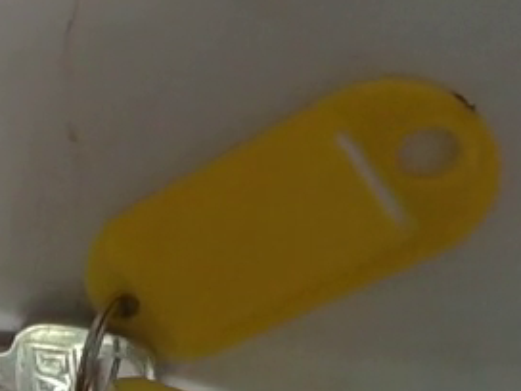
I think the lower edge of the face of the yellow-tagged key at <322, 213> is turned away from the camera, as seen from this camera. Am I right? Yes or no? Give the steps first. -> Normal (right, down, forward): [0.02, 0.32, -0.95]
Result: Yes.
